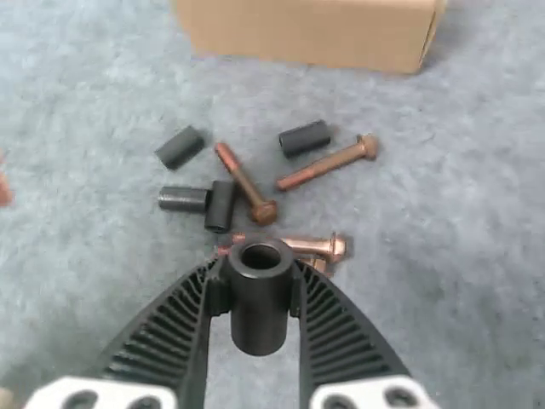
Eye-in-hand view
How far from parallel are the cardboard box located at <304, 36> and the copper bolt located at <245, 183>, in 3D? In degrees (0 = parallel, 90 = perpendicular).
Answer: 44 deg
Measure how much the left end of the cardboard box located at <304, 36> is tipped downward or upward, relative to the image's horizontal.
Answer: up by 4 deg
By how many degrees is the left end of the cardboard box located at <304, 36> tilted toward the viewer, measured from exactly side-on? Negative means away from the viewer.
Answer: -14
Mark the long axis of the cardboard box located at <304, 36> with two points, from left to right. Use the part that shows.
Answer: <174, 27> and <437, 45>
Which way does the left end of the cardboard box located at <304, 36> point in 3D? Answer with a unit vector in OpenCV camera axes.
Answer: [-0.95, -0.17, 0.25]
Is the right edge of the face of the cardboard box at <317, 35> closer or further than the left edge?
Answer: closer
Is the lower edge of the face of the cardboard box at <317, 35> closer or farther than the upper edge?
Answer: farther
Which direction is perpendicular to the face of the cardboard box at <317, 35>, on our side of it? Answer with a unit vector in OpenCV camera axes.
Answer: [-0.24, 0.92, -0.30]
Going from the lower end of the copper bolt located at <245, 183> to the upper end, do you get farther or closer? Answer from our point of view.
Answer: farther
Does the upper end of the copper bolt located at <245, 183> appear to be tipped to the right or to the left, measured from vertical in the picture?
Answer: left
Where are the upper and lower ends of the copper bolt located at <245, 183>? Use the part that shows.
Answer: <218, 143> and <272, 223>
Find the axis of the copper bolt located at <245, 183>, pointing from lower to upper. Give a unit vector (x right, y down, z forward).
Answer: [-0.50, -0.71, 0.49]
